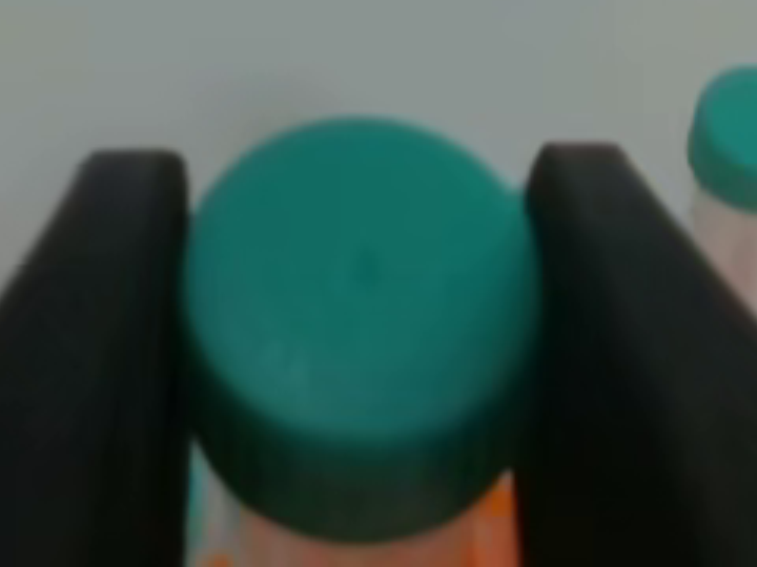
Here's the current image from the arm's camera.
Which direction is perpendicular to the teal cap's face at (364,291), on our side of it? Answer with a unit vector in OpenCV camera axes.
[0.04, -0.56, -0.83]
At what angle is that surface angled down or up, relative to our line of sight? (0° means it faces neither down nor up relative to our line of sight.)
up by 34 degrees
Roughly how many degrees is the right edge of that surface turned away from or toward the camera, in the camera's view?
away by 2 degrees
